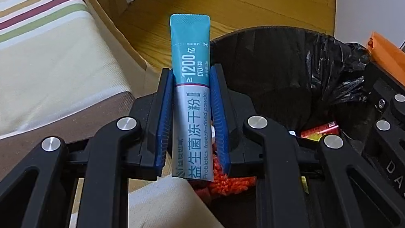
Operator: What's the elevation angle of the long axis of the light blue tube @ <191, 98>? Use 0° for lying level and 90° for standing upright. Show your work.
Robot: Ends: upper <191, 14>; lower <191, 181>
Axis, lower to upper (right, down, forward): [-0.02, -0.95, 0.32]
Up: [0.04, -0.40, -0.92]
Result: 5 deg
